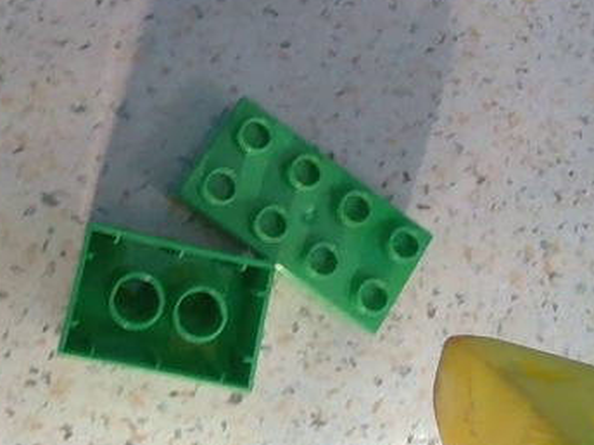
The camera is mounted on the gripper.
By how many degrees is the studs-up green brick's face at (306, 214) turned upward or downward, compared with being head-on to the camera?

up by 2 degrees

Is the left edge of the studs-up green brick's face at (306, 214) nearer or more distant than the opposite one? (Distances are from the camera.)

nearer

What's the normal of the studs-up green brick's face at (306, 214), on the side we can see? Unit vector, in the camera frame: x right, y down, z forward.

[0.33, -0.01, -0.94]

